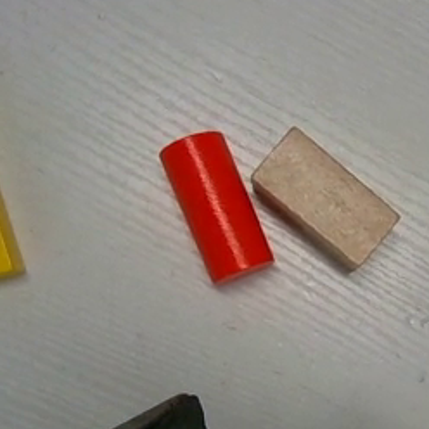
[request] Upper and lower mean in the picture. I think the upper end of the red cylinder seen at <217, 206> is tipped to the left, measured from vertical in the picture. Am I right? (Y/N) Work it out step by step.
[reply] Ends: upper <191, 135>; lower <243, 274>
Result: Y
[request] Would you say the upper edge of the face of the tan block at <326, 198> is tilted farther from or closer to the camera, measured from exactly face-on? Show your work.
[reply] Normal (right, down, forward): [-0.09, -0.15, -0.99]
Result: Farther from the camera.
